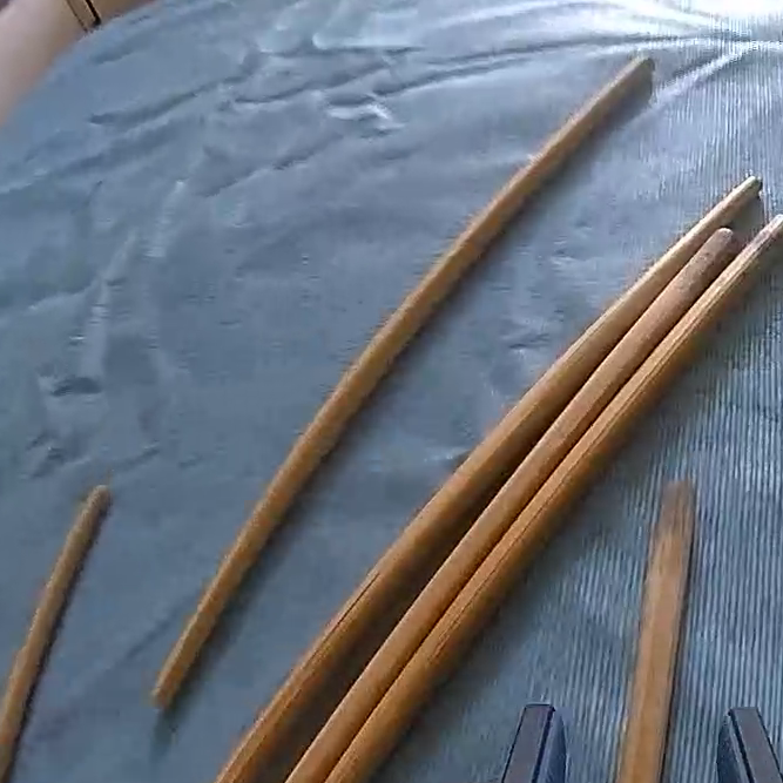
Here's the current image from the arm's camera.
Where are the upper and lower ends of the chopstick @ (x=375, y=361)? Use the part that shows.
(x=650, y=60) and (x=155, y=704)
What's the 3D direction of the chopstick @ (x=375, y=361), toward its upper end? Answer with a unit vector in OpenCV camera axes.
[0.57, -0.77, 0.28]
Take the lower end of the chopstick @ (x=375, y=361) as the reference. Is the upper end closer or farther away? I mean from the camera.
Farther away.
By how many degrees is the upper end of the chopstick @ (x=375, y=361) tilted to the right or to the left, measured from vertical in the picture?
38 degrees right.
